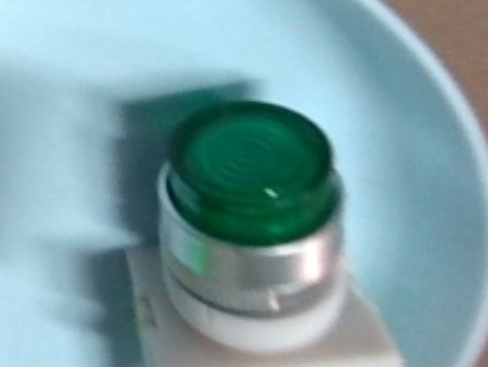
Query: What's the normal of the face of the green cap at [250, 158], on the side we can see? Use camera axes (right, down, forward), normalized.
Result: [0.02, -0.45, -0.89]
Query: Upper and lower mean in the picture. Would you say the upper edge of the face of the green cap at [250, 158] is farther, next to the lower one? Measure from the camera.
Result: Yes.
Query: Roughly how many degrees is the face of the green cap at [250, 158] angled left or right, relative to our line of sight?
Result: 1 degree right.
